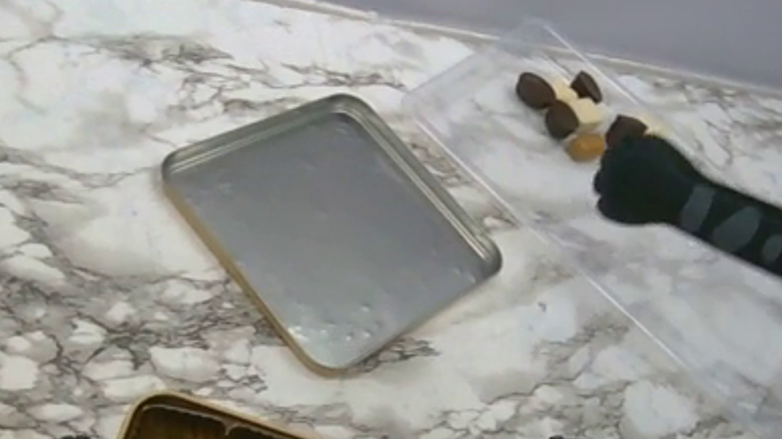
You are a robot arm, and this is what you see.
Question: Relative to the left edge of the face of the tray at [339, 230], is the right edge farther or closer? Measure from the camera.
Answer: farther

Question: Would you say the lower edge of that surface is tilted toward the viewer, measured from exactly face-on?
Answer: yep

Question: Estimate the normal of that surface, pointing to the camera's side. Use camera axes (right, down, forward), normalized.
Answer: [0.36, -0.62, -0.70]

